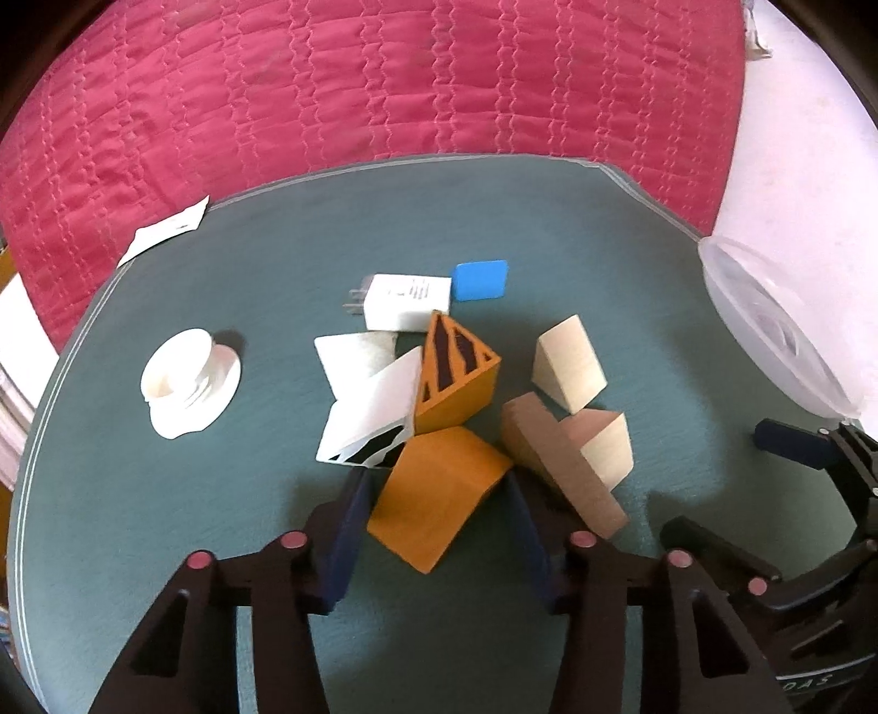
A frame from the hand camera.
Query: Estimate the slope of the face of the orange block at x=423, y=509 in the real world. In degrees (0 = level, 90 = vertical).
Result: 39°.
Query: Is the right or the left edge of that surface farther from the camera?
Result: Left.
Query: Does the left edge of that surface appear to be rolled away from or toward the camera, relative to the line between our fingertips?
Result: Away.
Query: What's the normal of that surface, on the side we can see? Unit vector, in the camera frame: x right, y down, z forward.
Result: (-0.32, -0.14, -0.94)
